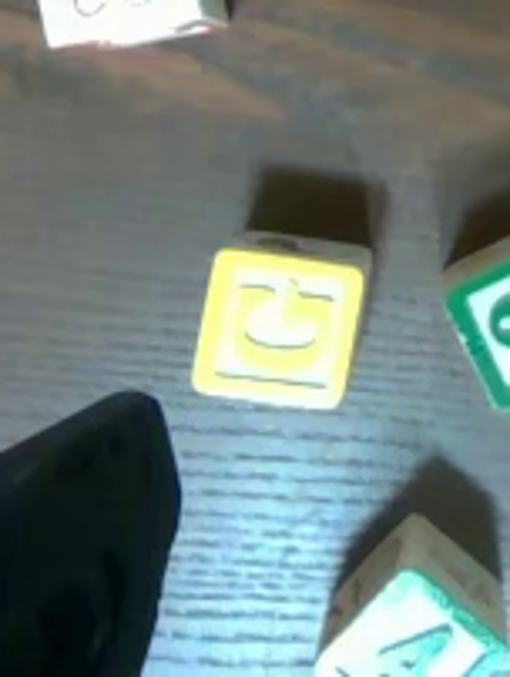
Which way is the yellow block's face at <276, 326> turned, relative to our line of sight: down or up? down
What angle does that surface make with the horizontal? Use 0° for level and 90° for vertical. 1°
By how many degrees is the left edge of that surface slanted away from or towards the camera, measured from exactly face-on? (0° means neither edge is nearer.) 7° away
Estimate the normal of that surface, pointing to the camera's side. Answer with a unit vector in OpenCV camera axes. (-0.13, 0.22, -0.97)
